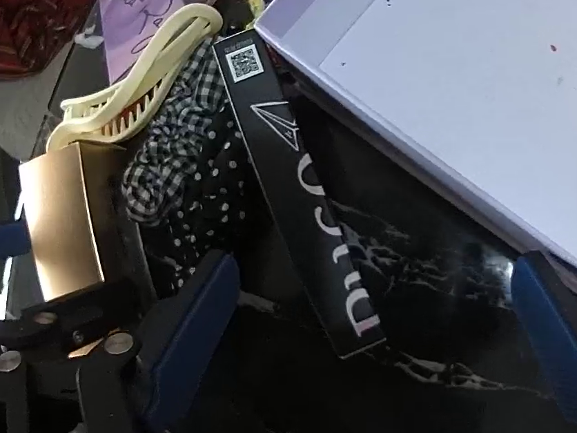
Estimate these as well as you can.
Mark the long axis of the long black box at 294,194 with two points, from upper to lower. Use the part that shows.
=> 234,34 and 364,349
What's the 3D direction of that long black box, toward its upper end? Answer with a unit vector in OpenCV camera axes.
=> x=-0.38, y=-0.92, z=-0.03
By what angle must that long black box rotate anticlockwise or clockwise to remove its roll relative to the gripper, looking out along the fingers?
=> turn it clockwise by 24 degrees
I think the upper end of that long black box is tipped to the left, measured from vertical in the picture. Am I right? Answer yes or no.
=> yes
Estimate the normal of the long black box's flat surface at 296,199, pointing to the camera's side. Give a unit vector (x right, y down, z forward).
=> x=-0.17, y=0.10, z=-0.98
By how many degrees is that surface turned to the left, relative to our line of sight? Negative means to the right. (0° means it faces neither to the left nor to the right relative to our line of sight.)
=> 9
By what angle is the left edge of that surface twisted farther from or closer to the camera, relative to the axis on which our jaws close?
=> closer to the camera by 2 degrees
